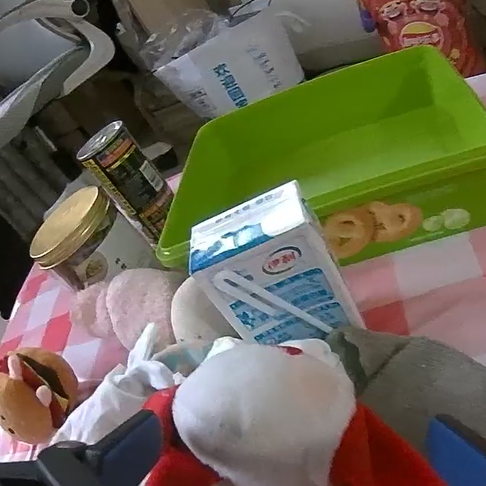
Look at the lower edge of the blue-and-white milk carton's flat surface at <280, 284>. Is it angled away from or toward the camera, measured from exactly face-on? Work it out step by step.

Normal (right, down, forward): (0.06, 0.58, -0.81)
Result: away from the camera

